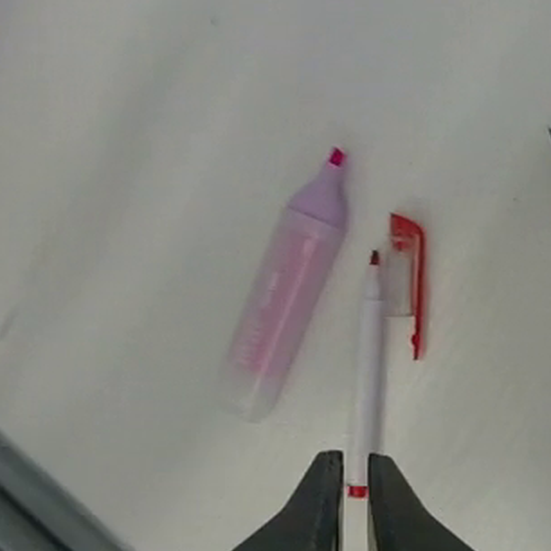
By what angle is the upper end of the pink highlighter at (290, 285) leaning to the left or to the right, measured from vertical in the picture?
Right by 22 degrees

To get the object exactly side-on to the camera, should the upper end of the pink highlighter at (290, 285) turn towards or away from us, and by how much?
Turn it away from us by 4 degrees

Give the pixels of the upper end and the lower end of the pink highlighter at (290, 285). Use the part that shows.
(344, 151) and (238, 416)

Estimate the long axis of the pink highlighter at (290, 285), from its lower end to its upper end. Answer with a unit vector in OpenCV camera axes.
(0.37, -0.93, -0.07)

